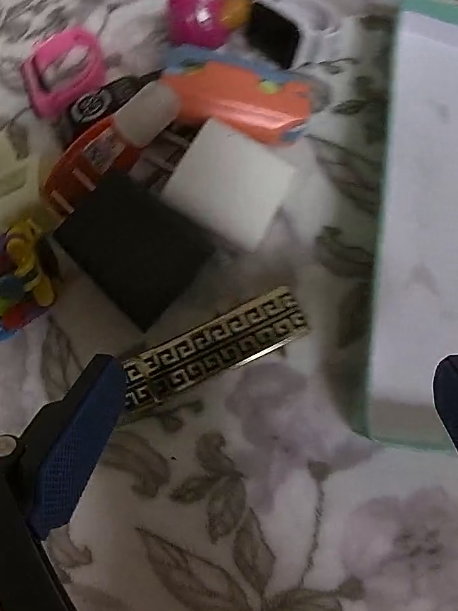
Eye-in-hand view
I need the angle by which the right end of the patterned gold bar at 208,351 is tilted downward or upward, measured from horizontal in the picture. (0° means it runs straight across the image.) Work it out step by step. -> Ends: right 299,304; left 116,395
Result: 26 degrees up
